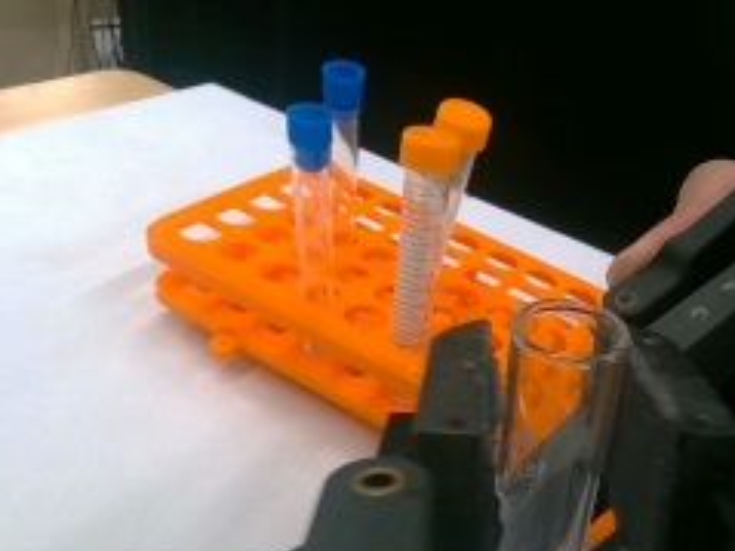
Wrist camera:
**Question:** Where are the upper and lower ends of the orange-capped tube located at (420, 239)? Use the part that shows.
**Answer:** (434, 127) and (407, 347)

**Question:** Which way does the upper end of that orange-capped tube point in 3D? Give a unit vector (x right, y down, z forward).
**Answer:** x=0.07, y=-0.89, z=-0.45

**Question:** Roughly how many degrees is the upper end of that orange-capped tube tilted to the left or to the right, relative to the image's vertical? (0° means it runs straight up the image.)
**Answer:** 7 degrees to the right

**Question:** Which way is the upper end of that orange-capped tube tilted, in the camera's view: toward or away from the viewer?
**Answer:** Toward the viewer

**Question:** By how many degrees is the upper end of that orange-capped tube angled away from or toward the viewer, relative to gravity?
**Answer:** 6 degrees away from the viewer

